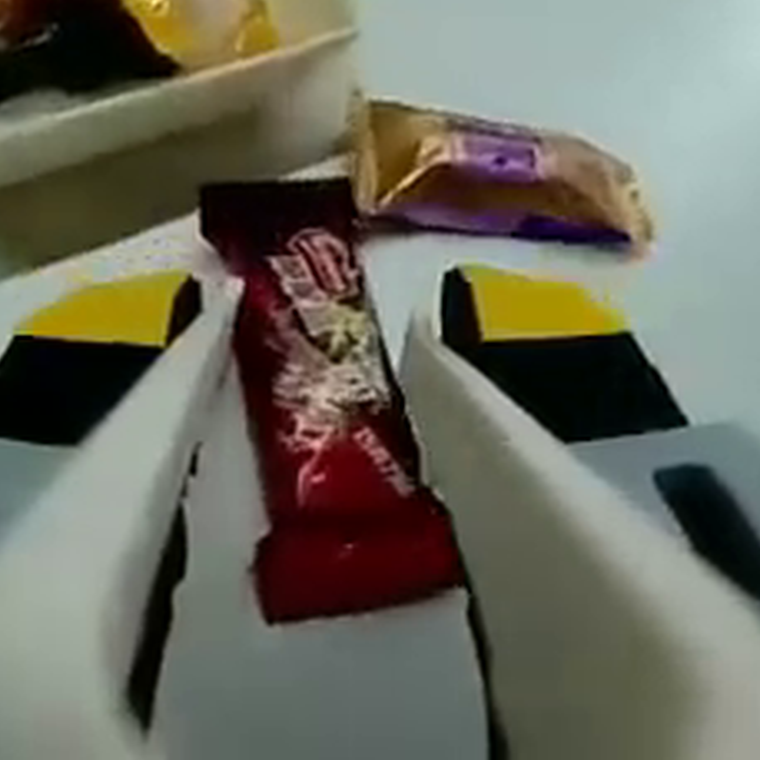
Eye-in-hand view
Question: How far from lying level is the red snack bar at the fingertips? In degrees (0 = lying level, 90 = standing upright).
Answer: 3°

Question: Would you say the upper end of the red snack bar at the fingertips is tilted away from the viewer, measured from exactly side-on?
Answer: yes

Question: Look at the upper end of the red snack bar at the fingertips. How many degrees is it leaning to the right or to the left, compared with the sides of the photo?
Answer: 10° left

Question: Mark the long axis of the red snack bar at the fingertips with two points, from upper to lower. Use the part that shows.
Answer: 286,177 and 365,613

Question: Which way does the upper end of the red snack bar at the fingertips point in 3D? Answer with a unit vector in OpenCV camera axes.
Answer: (-0.20, -0.92, 0.34)

